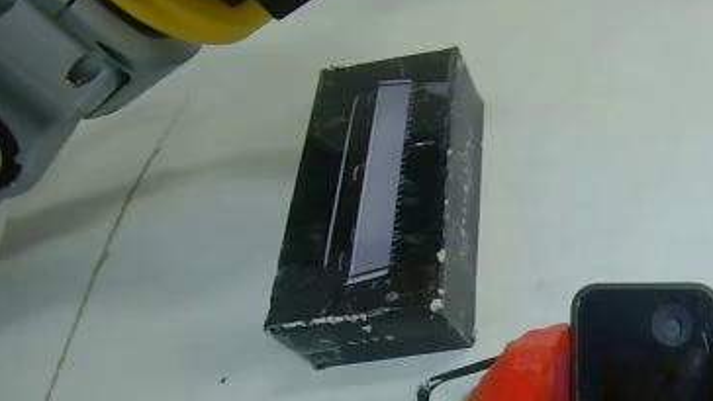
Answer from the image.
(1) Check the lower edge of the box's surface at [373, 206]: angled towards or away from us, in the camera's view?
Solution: Towards.
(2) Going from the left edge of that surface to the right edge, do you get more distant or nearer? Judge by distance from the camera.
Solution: Nearer.
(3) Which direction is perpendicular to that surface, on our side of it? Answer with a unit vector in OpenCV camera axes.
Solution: [-0.48, -0.63, -0.61]
